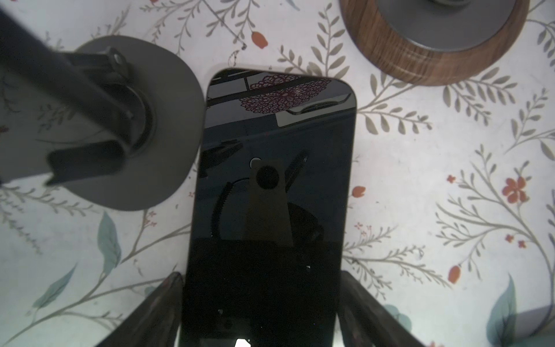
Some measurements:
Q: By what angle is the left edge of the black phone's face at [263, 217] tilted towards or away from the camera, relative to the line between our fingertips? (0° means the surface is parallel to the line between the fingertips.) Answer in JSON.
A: {"direction": "away", "degrees": 2}
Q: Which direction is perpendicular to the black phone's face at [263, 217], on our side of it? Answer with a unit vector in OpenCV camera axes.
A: [0.06, -0.09, -0.99]
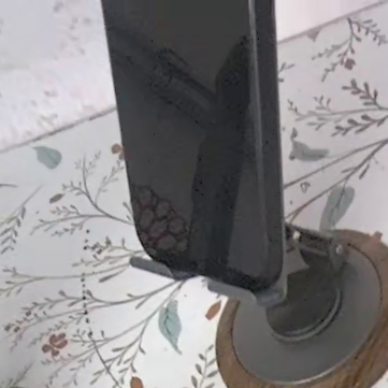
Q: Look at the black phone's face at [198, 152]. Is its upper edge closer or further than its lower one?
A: Closer
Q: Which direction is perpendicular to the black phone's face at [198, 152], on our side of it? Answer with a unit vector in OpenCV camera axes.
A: [-0.76, 0.13, -0.64]
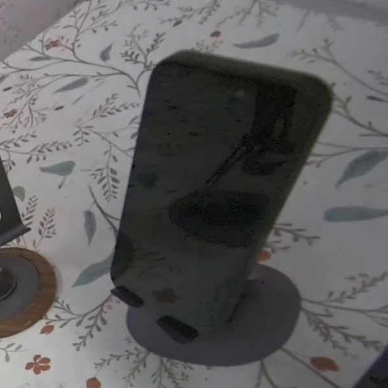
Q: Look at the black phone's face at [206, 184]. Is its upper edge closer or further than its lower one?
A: Closer
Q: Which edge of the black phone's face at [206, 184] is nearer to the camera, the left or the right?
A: Right
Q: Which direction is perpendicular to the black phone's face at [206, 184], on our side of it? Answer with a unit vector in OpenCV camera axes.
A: [-0.65, 0.40, -0.64]
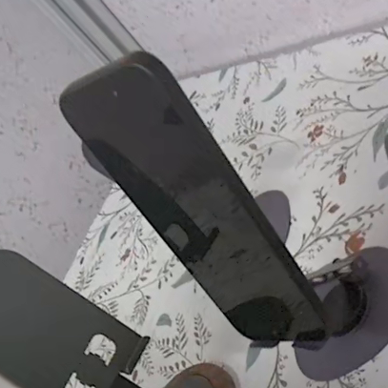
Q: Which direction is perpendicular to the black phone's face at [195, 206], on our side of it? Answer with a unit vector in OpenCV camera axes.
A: [-0.50, 0.66, -0.55]
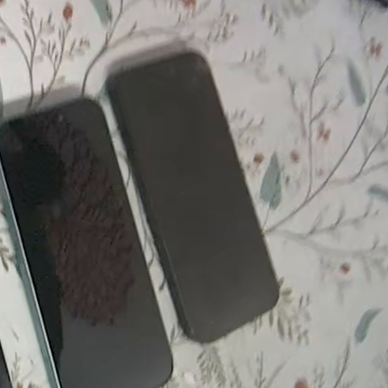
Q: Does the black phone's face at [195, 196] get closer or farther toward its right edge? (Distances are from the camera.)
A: Farther
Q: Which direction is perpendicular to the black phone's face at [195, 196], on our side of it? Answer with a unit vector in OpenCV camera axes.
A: [0.67, -0.06, -0.74]
